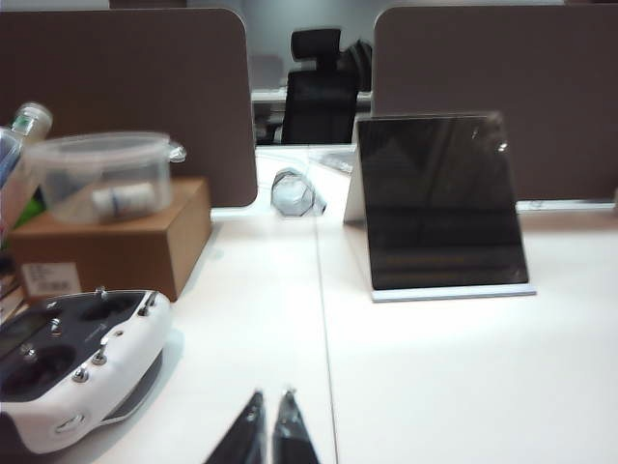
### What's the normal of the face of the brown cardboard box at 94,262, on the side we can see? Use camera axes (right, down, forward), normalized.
[0.02, 0.40, -0.92]

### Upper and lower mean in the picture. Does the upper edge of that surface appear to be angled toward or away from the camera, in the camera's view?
Toward.

